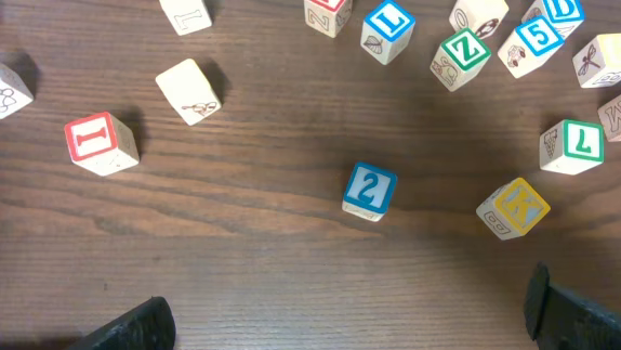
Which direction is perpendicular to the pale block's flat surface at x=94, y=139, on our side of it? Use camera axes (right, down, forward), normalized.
[-0.04, -0.33, -0.94]

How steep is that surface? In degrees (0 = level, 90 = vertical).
2°

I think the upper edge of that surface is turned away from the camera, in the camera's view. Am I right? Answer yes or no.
yes

